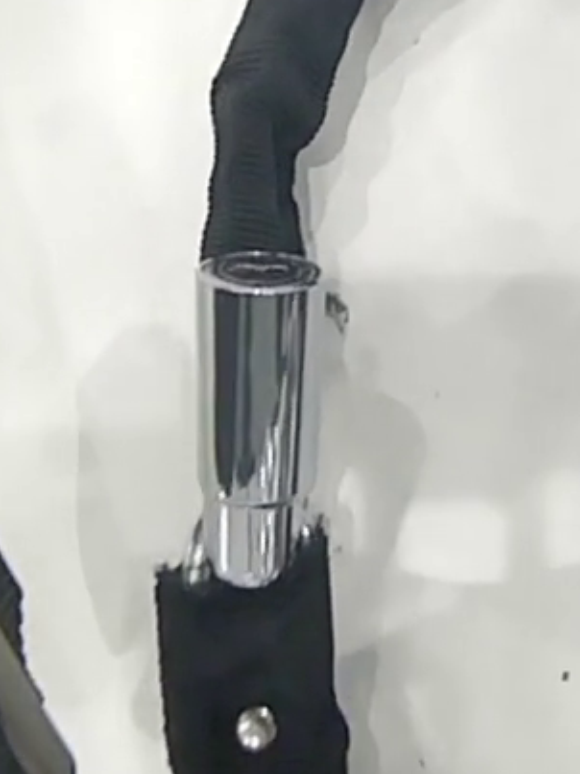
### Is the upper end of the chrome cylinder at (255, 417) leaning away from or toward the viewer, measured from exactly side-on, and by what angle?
toward the viewer by 31°

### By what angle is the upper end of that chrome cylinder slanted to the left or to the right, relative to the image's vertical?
to the right by 1°

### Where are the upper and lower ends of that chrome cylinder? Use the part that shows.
(257, 252) and (252, 586)

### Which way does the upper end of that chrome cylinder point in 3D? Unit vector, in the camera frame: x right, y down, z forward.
x=0.03, y=-0.88, z=-0.47

